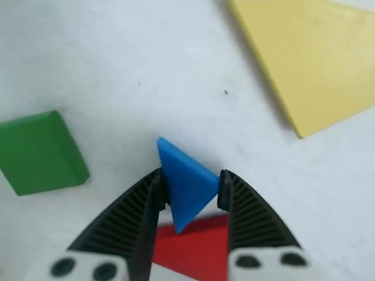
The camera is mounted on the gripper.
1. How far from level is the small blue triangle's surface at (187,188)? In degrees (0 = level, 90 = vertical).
13°.
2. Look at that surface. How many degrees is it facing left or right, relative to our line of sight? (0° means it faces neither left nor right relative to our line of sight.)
20° left.
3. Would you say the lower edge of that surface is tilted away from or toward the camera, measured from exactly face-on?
Away.
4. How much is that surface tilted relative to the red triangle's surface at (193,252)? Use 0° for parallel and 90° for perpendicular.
13°.
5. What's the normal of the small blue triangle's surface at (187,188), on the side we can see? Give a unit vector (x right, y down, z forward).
x=-0.29, y=0.38, z=-0.88
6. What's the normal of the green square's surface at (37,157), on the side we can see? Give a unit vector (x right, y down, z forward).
x=-0.08, y=0.43, z=-0.90
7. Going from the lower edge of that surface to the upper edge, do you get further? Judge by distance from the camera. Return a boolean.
False
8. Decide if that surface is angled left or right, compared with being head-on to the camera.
Left.
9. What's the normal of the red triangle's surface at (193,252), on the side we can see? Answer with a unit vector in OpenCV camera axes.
x=-0.07, y=0.44, z=-0.89
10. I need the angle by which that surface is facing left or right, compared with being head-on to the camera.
4° left.
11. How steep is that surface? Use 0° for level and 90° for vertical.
0°.
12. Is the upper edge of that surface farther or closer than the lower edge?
Closer.
